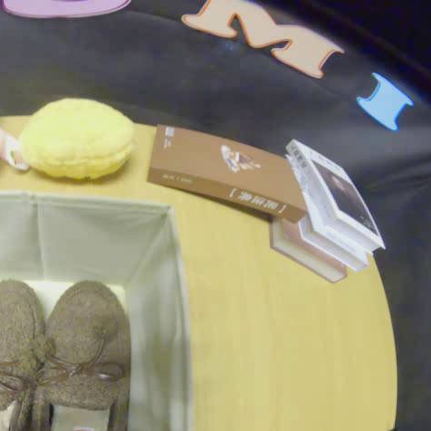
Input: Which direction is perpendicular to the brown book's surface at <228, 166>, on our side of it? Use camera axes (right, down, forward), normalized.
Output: x=0.33, y=-0.63, z=-0.70
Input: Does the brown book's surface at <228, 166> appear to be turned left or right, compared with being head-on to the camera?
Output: Right.
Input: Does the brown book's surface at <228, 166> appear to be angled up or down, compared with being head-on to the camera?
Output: Up.
